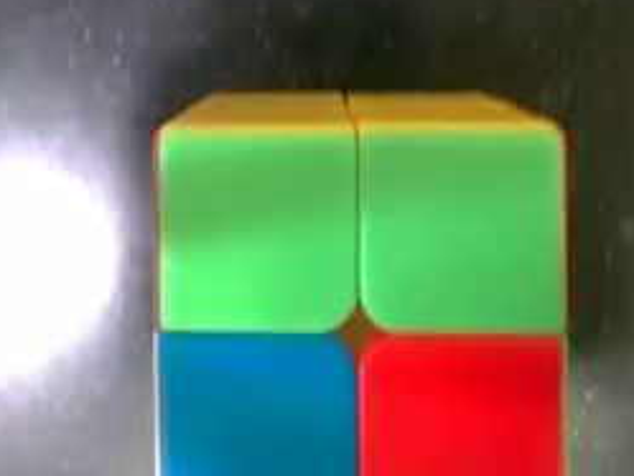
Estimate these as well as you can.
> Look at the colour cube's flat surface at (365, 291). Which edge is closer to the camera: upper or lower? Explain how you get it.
Normal (right, down, forward): (-0.01, 0.21, -0.98)
Result: Upper
